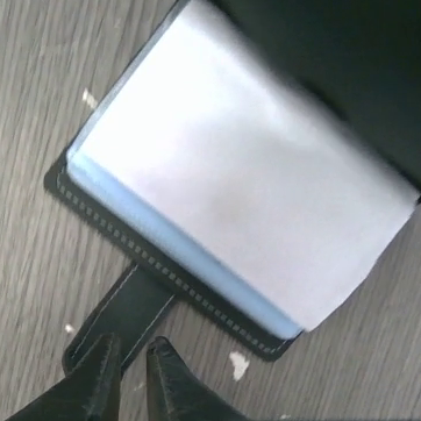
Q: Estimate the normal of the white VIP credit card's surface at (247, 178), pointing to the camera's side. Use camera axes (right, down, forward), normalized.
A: (0.06, 0.14, -0.99)
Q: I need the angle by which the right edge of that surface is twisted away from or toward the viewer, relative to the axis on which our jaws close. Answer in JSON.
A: {"direction": "toward", "degrees": 4}
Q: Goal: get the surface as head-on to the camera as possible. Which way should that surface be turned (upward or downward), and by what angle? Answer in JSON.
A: {"turn": "up", "degrees": 4}
